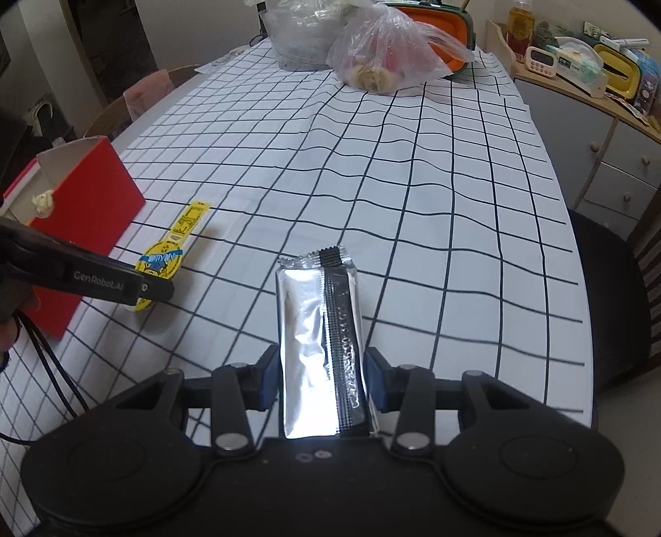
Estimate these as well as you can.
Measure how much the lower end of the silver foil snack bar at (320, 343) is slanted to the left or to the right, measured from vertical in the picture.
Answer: Right by 3°
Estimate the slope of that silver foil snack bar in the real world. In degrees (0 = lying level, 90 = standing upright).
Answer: 0°
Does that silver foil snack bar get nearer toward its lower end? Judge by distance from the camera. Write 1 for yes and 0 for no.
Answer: 1
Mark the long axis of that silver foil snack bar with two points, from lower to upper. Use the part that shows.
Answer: (325, 438) and (316, 246)
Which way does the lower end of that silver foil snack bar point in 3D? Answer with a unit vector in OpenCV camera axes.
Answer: (0.06, 0.82, -0.58)
